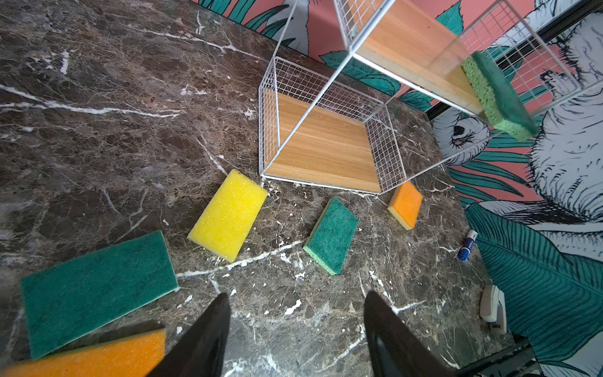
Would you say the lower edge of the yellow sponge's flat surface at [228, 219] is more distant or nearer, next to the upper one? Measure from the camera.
Nearer
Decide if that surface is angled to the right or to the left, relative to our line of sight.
Right
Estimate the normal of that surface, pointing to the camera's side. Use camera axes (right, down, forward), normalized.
[0.52, -0.36, -0.77]
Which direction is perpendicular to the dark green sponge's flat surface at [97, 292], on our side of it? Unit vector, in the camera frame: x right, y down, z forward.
[0.47, -0.37, -0.80]
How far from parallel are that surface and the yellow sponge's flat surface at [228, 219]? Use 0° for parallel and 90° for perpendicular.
3°
